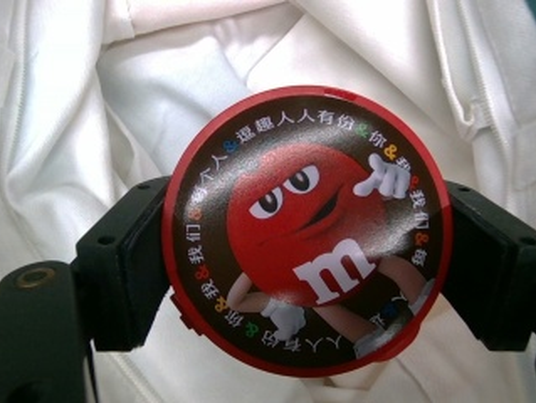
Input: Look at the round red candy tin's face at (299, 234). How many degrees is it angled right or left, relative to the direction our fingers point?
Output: 1° right
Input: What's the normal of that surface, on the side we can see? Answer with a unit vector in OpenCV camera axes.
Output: x=-0.01, y=-0.02, z=-1.00
